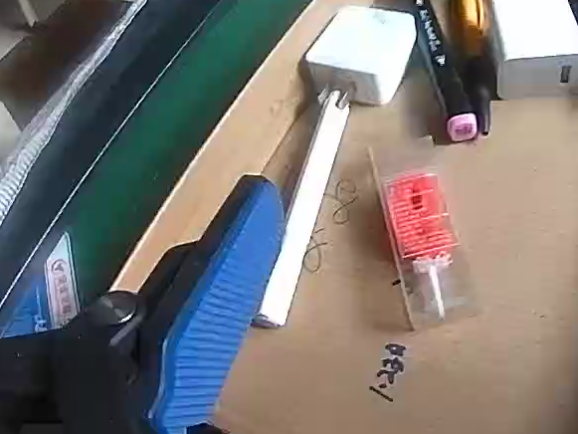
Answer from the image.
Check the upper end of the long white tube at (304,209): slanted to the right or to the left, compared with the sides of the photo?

To the right.

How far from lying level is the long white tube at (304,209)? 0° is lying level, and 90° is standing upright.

4°.

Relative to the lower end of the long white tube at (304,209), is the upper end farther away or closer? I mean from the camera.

Farther away.

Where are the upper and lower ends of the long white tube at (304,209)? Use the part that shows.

(341,91) and (271,328)

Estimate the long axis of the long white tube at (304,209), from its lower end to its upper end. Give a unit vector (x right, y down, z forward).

x=0.28, y=-0.85, z=0.44

